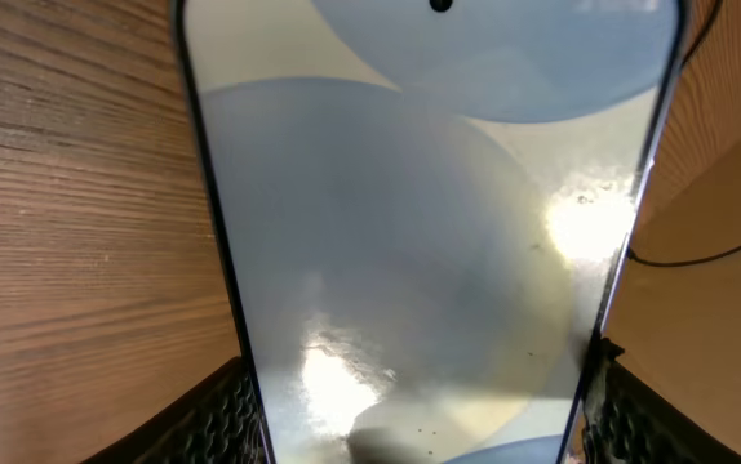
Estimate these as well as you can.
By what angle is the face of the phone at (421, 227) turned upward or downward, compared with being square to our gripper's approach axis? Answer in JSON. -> {"direction": "down", "degrees": 4}
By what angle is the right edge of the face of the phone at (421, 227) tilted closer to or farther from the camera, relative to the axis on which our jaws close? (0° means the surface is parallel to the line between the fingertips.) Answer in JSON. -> {"direction": "farther", "degrees": 1}
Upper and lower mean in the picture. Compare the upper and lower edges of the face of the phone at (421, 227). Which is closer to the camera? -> The upper edge
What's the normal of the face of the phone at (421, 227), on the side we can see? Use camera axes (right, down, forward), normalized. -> [-0.06, 0.49, -0.87]
